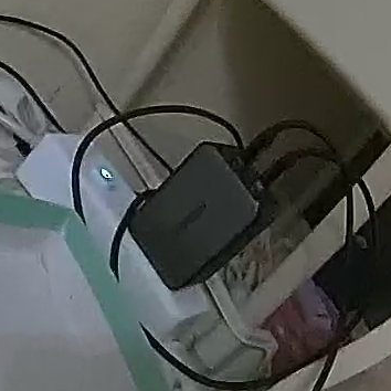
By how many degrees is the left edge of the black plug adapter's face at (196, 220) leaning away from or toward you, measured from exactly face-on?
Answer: 21 degrees away from me
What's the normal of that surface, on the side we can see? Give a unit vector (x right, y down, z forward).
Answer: x=-0.36, y=0.08, z=-0.93
